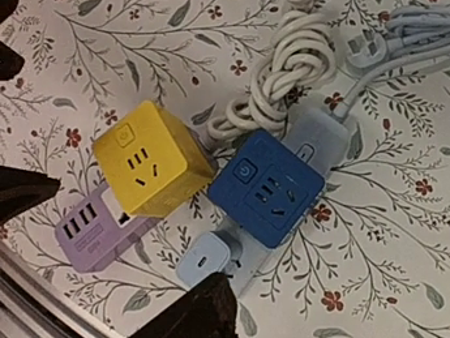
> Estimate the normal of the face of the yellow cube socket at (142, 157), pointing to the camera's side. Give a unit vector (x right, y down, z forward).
[-0.28, -0.12, -0.95]
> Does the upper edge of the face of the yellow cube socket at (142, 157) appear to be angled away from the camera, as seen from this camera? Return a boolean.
true
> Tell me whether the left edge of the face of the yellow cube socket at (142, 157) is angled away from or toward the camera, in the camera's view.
away
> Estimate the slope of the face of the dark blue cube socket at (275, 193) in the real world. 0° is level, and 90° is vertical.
2°
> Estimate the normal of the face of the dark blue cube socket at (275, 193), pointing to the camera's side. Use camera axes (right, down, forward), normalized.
[-0.23, -0.10, -0.97]
